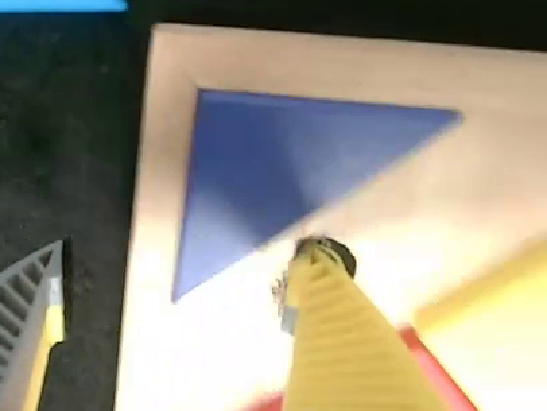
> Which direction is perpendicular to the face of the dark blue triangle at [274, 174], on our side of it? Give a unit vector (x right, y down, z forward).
(0.17, 0.45, -0.87)
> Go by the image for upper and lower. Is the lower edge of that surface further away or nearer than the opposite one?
Further away
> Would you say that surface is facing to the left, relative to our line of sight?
No
